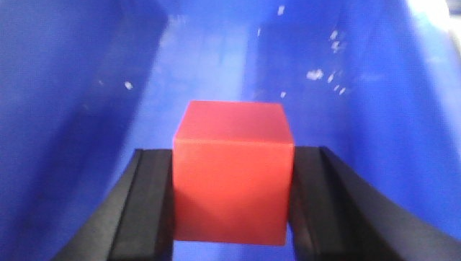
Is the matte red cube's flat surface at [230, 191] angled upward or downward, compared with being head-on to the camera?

Down.

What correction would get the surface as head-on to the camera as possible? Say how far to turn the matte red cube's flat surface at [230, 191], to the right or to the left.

0°.

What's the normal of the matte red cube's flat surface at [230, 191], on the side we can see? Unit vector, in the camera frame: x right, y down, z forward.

x=0.00, y=0.46, z=-0.89

